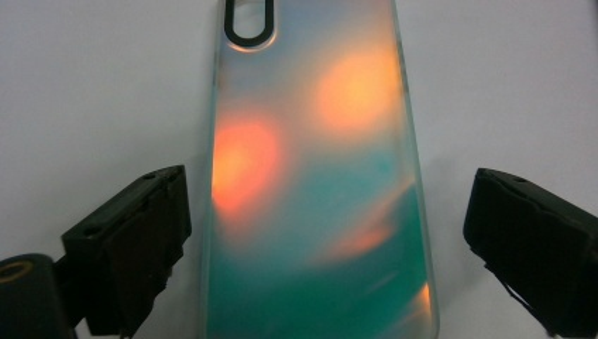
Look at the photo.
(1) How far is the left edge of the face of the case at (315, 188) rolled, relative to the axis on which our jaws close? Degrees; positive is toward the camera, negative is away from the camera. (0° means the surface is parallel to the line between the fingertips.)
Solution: 1
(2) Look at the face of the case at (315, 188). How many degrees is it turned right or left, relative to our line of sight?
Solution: right by 4°
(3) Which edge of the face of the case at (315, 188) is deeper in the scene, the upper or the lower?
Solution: upper
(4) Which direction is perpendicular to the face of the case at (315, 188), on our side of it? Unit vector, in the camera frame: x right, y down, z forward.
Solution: x=0.02, y=-0.26, z=-0.97
